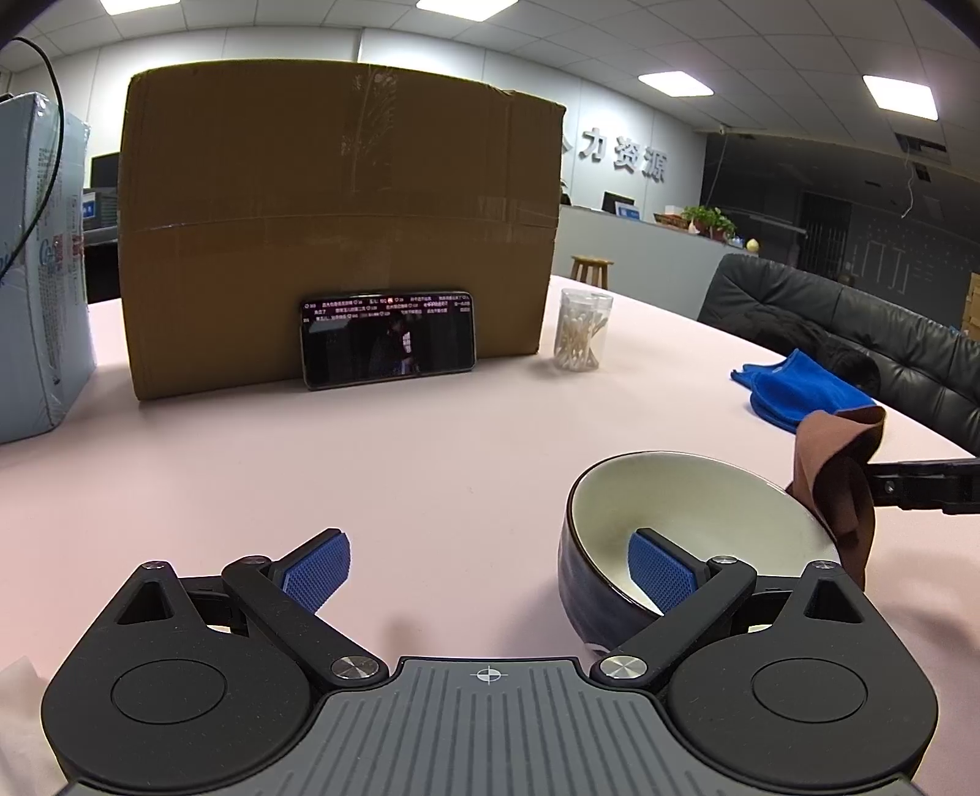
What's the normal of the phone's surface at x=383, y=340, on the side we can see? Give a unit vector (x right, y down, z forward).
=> x=0.52, y=0.11, z=-0.85
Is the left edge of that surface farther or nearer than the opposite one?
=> Nearer.
